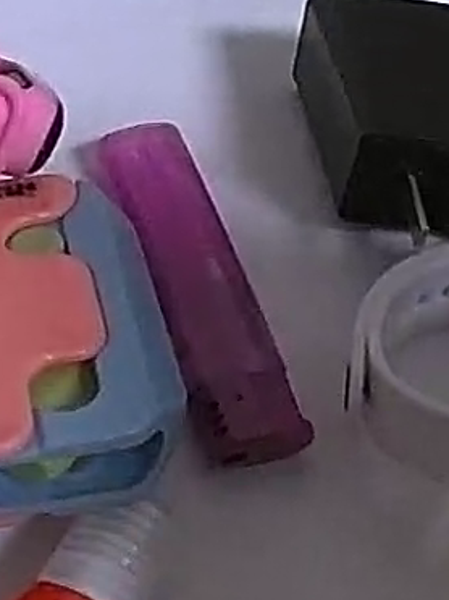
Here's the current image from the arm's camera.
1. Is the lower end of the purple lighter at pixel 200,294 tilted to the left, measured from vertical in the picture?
no
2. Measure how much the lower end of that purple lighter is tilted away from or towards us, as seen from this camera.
31° towards us
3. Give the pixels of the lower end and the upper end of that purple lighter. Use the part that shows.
263,468 and 132,123
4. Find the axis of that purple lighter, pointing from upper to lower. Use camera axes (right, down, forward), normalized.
[0.31, 0.82, -0.49]
